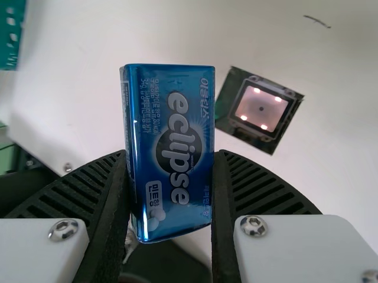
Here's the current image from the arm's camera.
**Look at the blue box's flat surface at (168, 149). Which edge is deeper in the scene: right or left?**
Right

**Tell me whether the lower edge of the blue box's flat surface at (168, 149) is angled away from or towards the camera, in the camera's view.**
Away

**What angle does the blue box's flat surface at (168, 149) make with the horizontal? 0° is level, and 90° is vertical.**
45°

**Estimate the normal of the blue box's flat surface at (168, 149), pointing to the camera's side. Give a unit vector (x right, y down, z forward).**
x=0.34, y=0.14, z=-0.93

